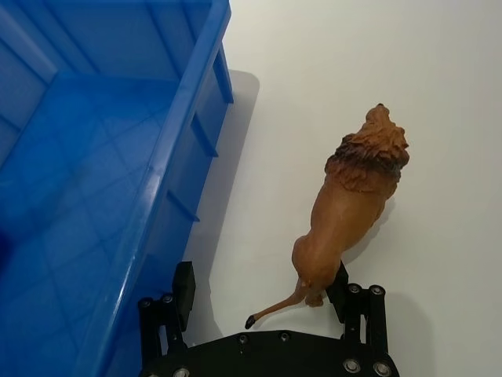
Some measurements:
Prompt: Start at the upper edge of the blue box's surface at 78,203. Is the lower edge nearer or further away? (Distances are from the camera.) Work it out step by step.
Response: Normal (right, down, forward): [-0.10, -0.38, -0.92]
Result: Nearer.

